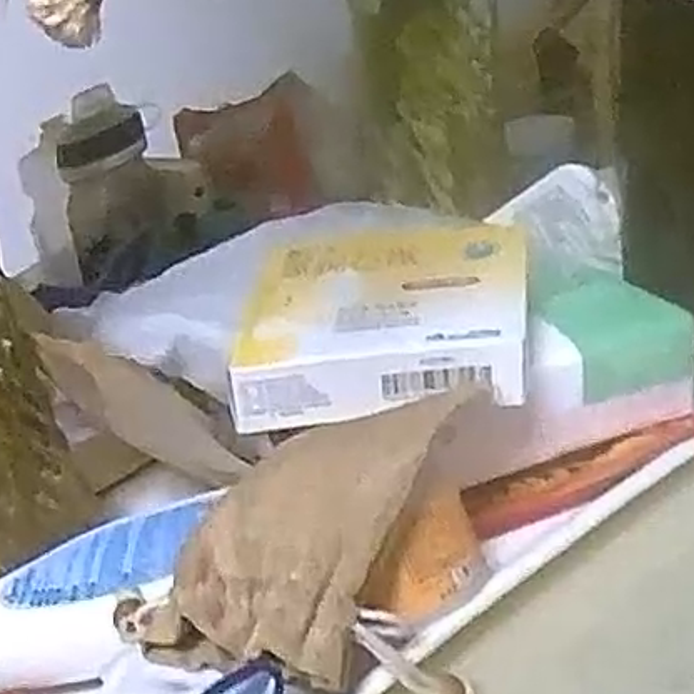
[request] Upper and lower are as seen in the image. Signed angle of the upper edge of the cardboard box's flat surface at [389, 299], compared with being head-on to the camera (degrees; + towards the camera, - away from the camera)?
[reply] -62
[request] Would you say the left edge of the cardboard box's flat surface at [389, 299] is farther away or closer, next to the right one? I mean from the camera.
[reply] farther away
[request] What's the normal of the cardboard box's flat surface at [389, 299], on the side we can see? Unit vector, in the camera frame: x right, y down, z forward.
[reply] (-0.12, -0.86, -0.50)
